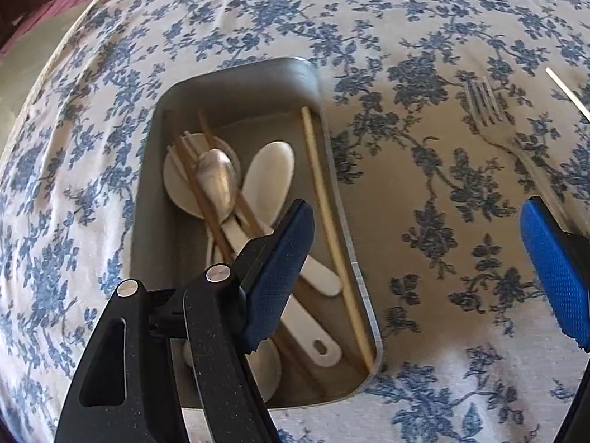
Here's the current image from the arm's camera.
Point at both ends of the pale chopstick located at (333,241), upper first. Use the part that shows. (304,106) and (374,371)
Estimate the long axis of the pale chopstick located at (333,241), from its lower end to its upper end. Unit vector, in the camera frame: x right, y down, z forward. (-0.15, -0.88, 0.45)
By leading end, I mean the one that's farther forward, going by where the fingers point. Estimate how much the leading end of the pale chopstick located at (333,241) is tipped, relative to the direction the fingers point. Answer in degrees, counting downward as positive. -34
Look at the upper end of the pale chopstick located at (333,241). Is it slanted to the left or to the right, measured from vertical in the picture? left
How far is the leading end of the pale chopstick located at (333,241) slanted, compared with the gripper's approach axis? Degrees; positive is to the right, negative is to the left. -23
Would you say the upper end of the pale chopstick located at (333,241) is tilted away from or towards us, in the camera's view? away
